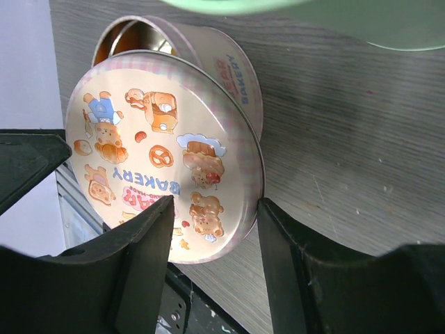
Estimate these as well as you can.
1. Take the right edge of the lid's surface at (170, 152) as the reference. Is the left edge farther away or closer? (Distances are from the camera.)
Farther away
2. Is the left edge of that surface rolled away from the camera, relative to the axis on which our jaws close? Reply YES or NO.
YES
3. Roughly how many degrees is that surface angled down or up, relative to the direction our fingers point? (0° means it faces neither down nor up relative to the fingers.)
Up by 24°
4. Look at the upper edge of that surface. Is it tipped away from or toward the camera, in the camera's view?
Toward
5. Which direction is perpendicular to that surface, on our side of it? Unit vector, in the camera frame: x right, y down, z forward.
[-0.39, 0.40, -0.83]
